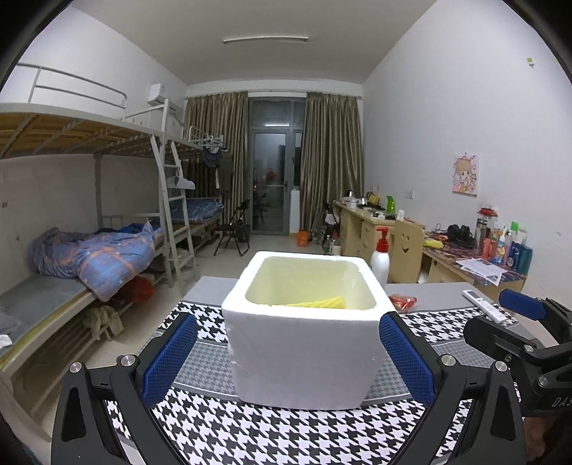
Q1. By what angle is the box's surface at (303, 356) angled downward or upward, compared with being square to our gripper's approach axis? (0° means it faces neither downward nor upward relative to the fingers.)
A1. 1 degree down

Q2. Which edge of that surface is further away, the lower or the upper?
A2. lower

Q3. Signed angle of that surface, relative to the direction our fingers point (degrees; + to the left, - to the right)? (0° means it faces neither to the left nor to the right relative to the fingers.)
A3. 6

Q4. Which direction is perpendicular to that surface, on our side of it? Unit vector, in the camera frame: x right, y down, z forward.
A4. [-0.10, 0.22, -0.97]

